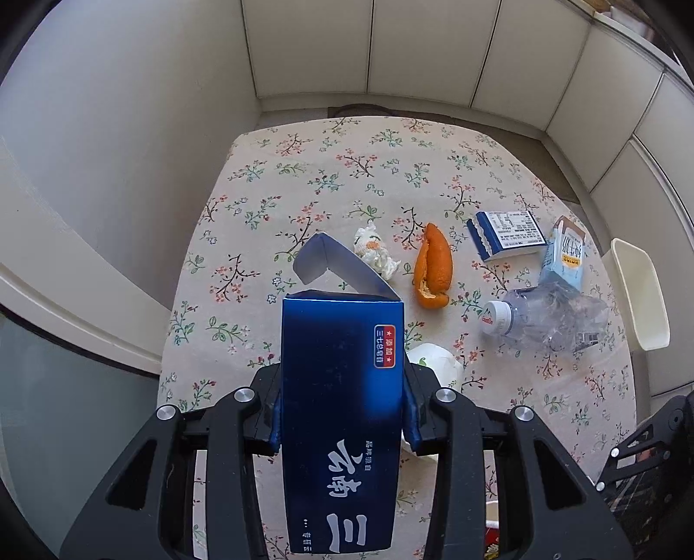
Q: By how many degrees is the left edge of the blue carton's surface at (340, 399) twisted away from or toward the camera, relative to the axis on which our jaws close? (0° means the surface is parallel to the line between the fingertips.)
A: 5° toward the camera
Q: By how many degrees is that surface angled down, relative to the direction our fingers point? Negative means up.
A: -26
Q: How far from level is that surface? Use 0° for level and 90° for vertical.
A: 16°
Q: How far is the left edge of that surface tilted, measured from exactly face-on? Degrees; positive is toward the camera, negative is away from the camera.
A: 5
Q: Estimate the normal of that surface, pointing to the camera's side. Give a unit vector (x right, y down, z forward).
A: x=0.11, y=-0.18, z=-0.98
